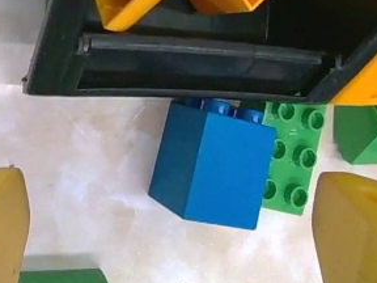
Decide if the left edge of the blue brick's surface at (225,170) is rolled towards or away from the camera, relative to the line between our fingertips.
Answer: Towards.
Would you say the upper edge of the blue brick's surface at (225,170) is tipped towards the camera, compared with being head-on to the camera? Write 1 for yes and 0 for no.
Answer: 1
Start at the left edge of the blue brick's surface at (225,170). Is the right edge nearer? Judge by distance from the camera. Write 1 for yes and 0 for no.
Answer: 0
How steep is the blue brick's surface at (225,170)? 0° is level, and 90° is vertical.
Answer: 1°.
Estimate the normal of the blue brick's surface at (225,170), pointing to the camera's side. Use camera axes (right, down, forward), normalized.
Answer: x=0.44, y=0.16, z=-0.88
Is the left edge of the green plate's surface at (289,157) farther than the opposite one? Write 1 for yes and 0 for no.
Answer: 0
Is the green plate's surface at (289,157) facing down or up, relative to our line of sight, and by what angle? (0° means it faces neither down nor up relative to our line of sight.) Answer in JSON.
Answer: {"direction": "down", "degrees": 12}
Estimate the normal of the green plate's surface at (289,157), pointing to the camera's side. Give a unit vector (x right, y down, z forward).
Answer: x=0.46, y=0.16, z=-0.87
